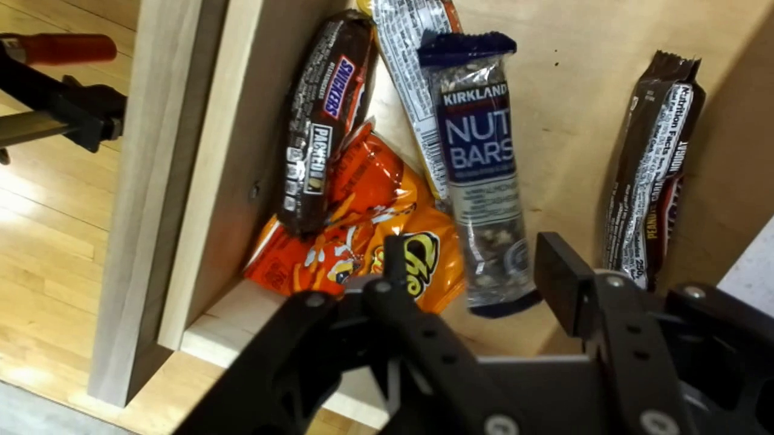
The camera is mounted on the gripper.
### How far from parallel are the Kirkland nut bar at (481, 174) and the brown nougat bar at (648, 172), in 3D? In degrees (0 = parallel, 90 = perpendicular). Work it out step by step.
Ends: lower (503, 317); upper (459, 25)
Axis, upper to lower (right, down, forward): [0.20, 0.95, 0.25]
Other ends: upper (669, 50); lower (629, 285)
Other axis, lower to upper: [-0.01, -0.95, -0.31]
Result: 11 deg

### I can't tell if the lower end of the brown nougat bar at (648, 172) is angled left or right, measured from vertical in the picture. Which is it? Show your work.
Ends: lower (629, 285); upper (669, 50)
Result: left

